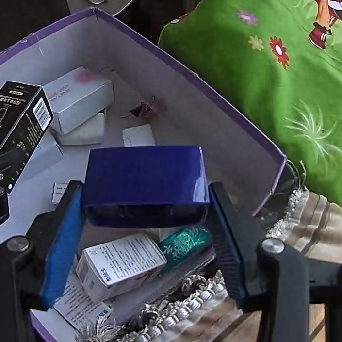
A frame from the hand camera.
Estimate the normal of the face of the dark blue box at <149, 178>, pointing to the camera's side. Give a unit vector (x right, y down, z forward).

x=0.03, y=-0.50, z=-0.87

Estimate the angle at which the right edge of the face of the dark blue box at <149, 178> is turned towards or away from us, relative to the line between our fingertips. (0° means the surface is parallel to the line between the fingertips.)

towards us by 2°

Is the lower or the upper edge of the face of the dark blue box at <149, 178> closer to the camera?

the lower edge

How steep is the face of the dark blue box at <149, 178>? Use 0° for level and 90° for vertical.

7°

